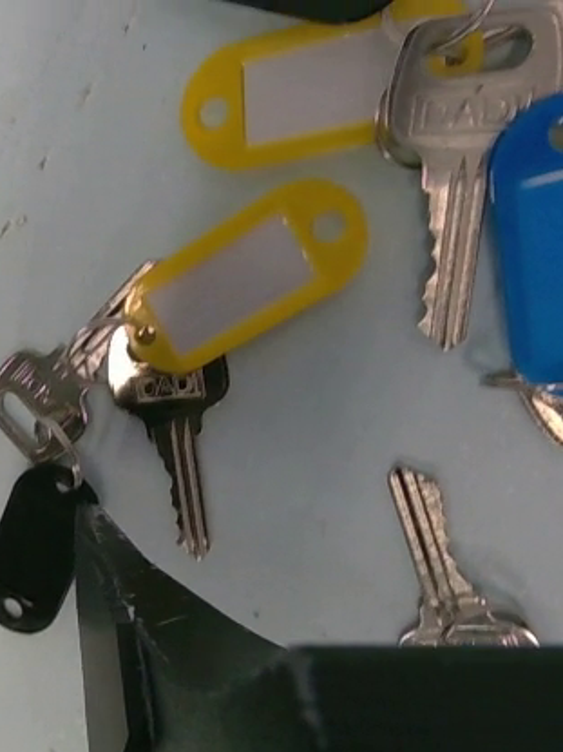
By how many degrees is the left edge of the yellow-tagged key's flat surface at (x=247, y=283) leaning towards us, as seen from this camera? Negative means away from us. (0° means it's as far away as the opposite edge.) -6
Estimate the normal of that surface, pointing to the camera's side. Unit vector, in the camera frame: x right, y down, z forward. [-0.06, 0.11, -0.99]
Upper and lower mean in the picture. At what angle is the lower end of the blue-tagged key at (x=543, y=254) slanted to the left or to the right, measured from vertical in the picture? 0 degrees.
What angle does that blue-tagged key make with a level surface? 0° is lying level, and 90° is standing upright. 1 degree.
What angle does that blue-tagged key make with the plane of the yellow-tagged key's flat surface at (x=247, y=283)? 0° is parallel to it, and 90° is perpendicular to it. 3 degrees.
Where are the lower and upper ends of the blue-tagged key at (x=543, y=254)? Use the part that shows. (x=544, y=399) and (x=543, y=98)
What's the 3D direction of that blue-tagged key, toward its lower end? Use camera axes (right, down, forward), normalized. [0.09, 0.98, 0.15]
